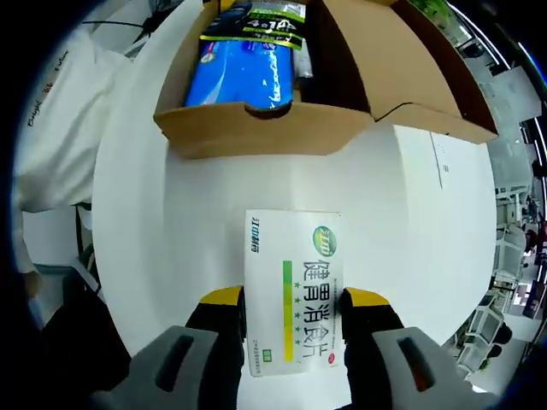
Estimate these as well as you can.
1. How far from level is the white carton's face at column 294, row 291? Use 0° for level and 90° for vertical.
12°
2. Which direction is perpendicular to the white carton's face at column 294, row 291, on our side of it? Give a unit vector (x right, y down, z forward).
(0.07, -0.27, -0.96)
